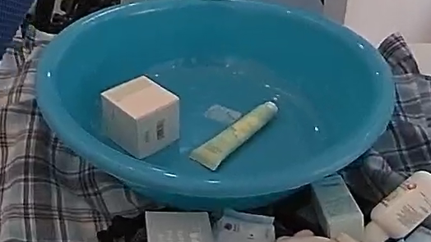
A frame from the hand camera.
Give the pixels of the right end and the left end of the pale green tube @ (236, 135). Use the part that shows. (275, 103) and (195, 165)
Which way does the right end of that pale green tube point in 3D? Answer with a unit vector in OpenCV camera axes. [0.68, -0.53, 0.51]
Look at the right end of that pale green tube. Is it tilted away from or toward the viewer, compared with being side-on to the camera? Away
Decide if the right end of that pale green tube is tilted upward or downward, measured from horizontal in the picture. Up
